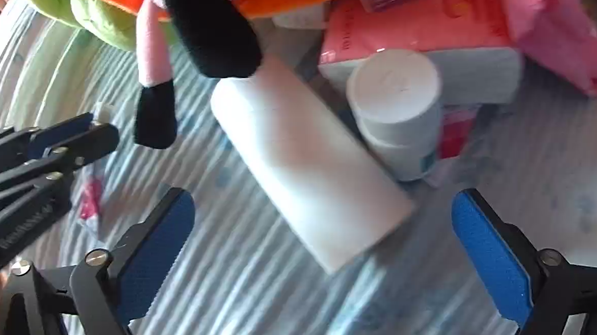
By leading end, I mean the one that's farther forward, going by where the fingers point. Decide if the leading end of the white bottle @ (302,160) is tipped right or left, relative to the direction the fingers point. Left
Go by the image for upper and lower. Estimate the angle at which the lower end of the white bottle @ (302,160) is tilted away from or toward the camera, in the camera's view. 18 deg toward
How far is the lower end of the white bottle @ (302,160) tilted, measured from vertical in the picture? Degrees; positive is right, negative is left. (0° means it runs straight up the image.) 37
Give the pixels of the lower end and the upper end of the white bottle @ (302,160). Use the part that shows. (371,248) and (236,68)
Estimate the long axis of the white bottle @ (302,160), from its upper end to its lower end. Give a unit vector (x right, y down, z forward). (0.57, 0.78, -0.26)
